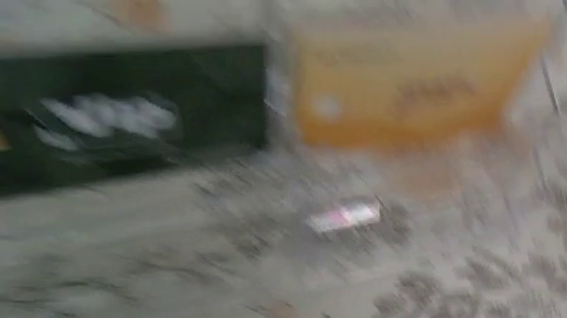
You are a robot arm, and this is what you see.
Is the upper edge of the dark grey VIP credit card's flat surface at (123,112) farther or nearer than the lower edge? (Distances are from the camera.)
Nearer
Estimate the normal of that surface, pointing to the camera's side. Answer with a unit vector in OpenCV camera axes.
[0.29, 0.77, -0.57]
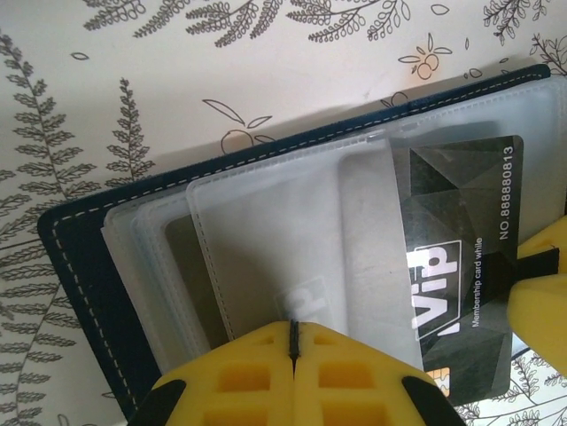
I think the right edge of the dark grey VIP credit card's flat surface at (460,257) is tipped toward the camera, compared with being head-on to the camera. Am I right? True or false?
False
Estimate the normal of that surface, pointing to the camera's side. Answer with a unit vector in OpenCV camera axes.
[0.17, 0.21, -0.96]
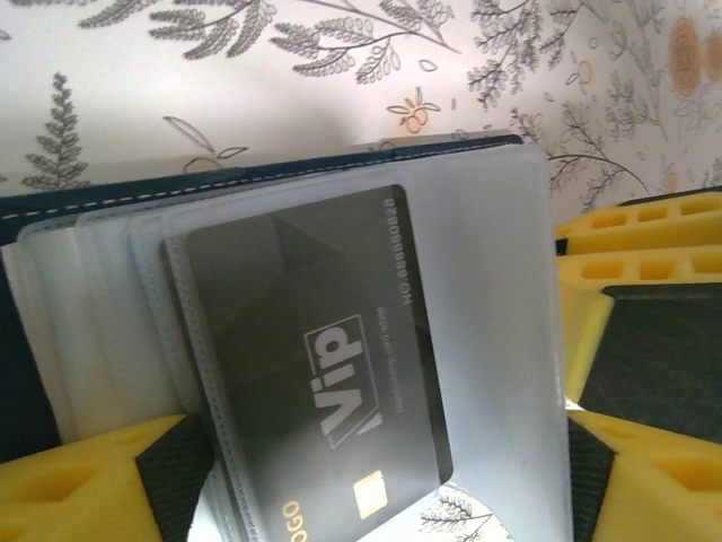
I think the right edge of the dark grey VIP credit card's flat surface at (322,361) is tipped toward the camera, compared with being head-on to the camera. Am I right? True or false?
False
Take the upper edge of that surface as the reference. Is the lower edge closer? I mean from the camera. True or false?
False
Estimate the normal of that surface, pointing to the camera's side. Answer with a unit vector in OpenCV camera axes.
[0.50, 0.09, -0.86]
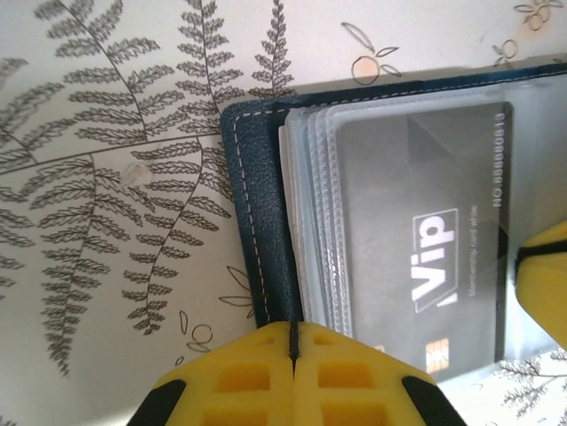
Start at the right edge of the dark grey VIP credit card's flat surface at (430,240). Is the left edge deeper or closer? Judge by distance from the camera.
Closer
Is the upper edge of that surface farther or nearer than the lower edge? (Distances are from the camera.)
Nearer
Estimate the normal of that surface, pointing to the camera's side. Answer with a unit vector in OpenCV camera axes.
[0.28, 0.15, -0.95]
